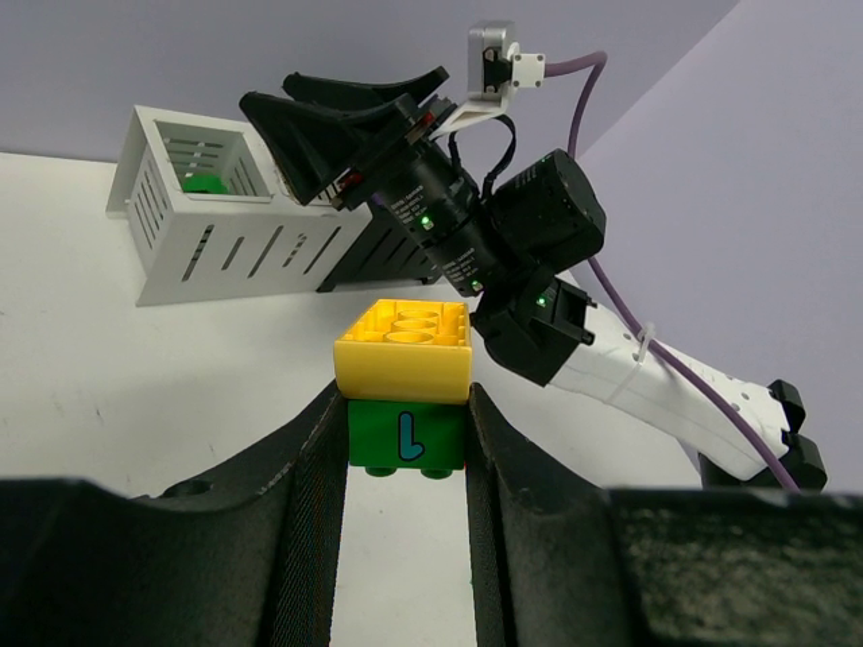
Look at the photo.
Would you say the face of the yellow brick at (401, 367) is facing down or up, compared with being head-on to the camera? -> down
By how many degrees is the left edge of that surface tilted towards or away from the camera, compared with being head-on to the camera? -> away by 6 degrees
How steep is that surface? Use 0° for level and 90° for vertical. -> 71 degrees
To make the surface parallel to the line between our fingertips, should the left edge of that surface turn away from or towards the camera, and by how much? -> turn it towards the camera by 1 degree
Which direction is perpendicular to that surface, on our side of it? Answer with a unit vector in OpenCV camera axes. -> x=-0.03, y=0.43, z=-0.90
